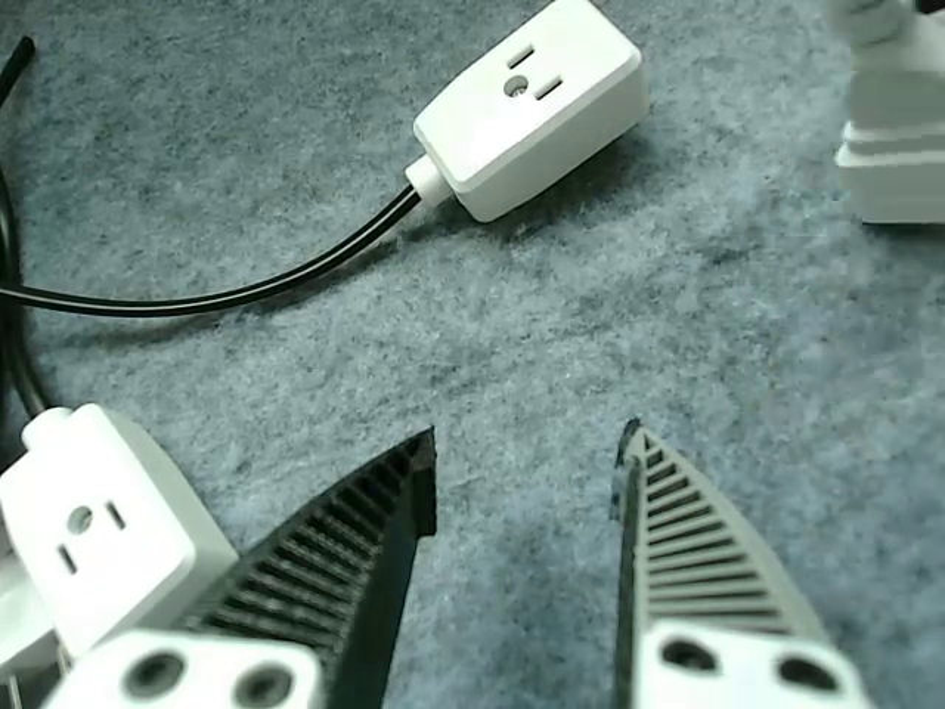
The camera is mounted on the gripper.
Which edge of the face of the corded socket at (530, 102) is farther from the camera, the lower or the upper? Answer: the upper edge
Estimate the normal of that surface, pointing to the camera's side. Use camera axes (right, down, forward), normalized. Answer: x=-0.33, y=-0.29, z=-0.90
